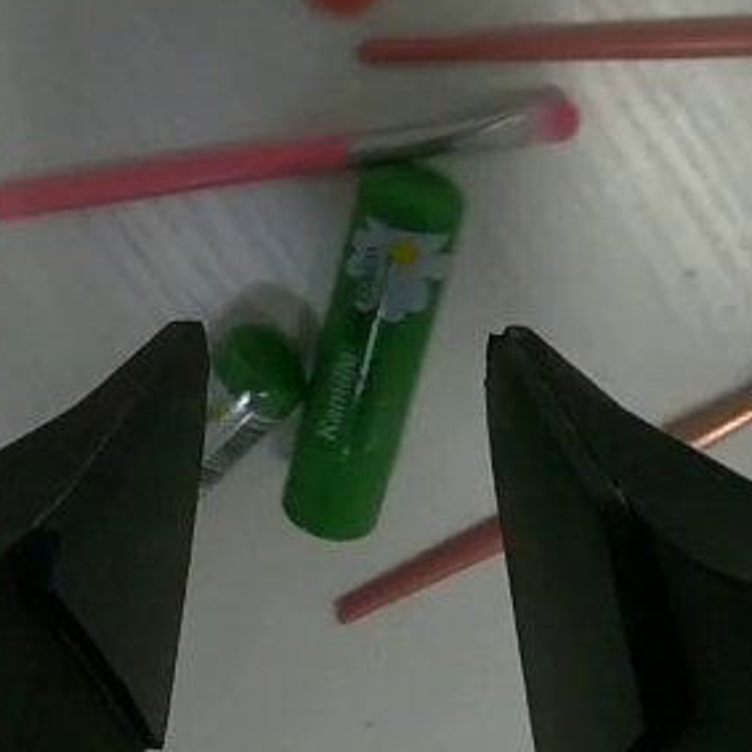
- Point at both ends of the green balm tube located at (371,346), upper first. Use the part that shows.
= (416,164) and (323,537)
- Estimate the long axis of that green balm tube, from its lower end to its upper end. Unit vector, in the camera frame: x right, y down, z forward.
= [0.22, -0.86, -0.47]
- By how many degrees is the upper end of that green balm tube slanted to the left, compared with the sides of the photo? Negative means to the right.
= -14
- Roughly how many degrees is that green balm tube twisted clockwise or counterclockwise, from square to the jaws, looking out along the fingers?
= CW by 15°.
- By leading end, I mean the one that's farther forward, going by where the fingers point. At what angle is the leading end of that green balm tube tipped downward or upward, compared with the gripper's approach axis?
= Up by 60°.
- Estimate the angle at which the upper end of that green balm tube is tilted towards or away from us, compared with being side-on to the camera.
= Towards by 27°.
